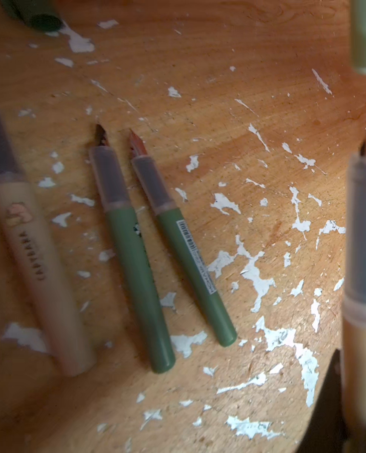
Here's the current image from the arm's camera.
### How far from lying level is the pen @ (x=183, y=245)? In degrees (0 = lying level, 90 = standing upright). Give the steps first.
Ends: lower (x=231, y=343); upper (x=127, y=132)
Axis, upper to lower (right, down, forward): x=0.40, y=0.91, z=-0.14
Up: x=0.16, y=-0.20, z=-0.97
Result: 1°

